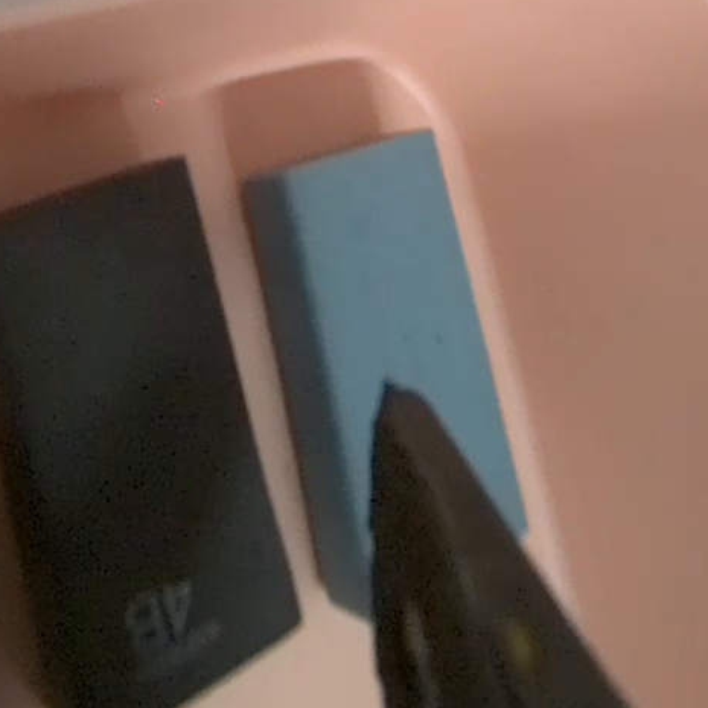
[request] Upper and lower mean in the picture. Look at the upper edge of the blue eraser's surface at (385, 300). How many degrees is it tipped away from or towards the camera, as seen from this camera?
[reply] 1° towards the camera
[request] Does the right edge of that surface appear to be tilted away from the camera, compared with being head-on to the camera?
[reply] yep
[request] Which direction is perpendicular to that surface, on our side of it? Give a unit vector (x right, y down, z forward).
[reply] (0.62, 0.05, -0.79)
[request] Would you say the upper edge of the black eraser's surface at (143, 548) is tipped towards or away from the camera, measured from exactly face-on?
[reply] towards the camera
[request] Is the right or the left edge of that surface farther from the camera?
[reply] the right edge
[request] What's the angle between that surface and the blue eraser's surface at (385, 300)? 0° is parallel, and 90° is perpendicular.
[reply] 6°
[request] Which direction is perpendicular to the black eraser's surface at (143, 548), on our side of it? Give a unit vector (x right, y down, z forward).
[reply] (0.58, 0.15, -0.80)
